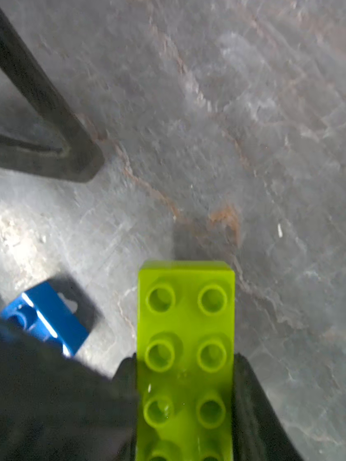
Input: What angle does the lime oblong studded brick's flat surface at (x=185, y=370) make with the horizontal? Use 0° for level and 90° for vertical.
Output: 3 deg
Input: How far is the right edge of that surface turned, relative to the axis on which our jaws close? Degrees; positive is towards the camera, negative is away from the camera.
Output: -1
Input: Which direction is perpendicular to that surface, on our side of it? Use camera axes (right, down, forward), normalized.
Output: (-0.04, 0.00, -1.00)
